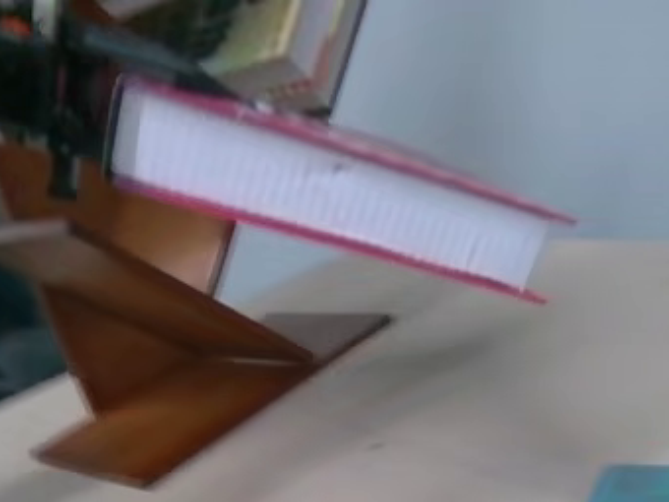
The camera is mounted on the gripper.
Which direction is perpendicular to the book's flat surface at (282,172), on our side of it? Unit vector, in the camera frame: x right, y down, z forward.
x=-0.02, y=0.10, z=-0.99
